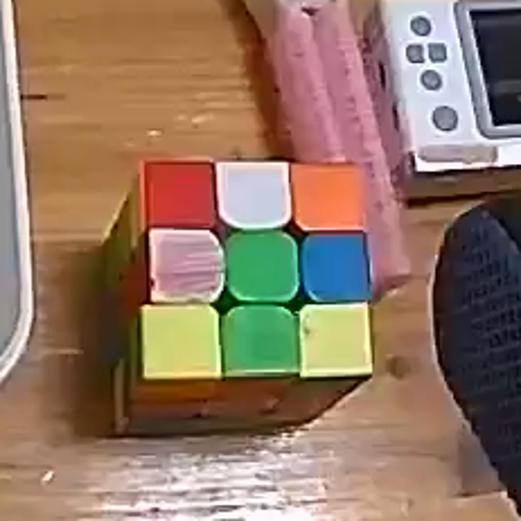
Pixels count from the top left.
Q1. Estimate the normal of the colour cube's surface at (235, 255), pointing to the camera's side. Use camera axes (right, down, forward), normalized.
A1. (0.26, -0.33, -0.91)

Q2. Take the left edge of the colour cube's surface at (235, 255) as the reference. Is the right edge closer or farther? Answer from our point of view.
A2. farther

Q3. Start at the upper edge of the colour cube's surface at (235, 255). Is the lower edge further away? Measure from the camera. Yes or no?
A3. no

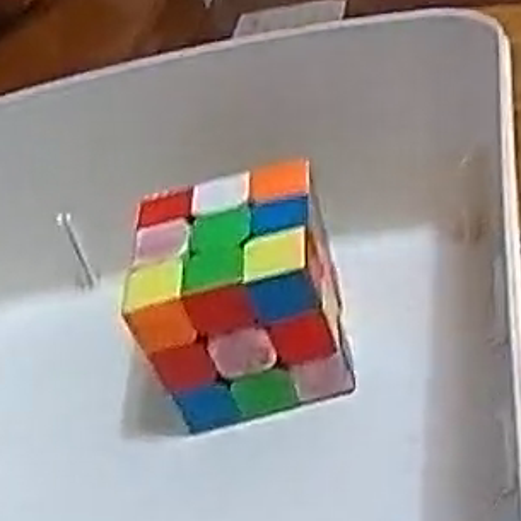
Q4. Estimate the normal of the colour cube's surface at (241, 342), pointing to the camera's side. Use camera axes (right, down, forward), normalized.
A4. (0.00, 0.60, -0.80)

